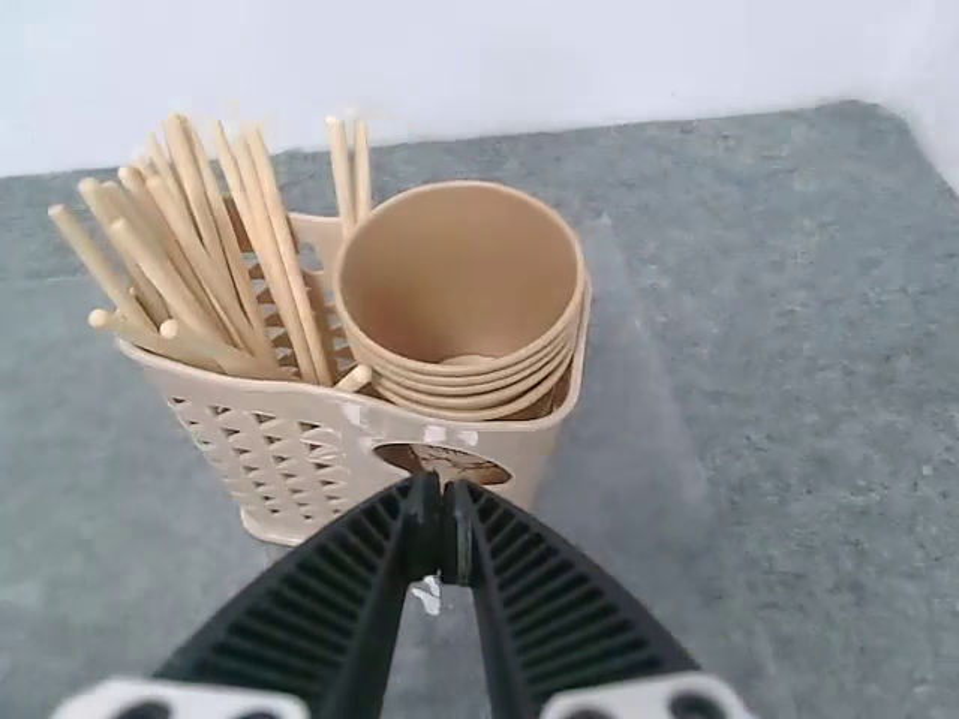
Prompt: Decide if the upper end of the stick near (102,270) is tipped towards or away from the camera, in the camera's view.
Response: towards

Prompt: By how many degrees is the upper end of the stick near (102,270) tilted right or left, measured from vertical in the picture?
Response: left by 37°

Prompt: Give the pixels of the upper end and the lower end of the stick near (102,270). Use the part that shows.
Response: (53,206) and (147,330)

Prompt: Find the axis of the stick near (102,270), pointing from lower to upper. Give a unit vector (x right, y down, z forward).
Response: x=-0.21, y=-0.69, z=-0.69

